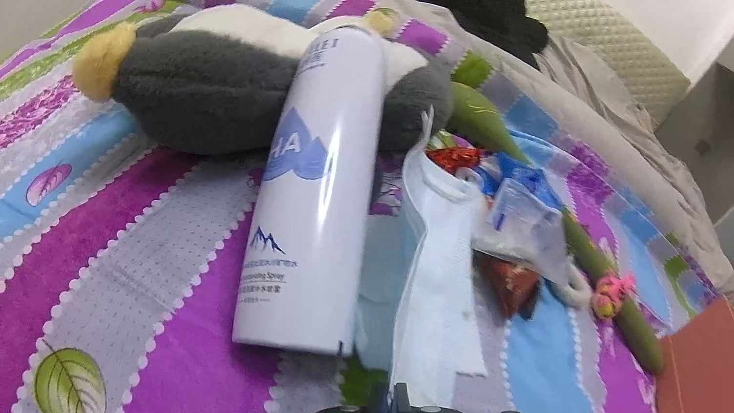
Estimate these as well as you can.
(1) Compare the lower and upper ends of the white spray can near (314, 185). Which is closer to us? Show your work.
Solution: Ends: lower (295, 350); upper (346, 25)
Axis, upper to lower (right, down, forward): x=-0.07, y=0.89, z=-0.44
Result: The lower end
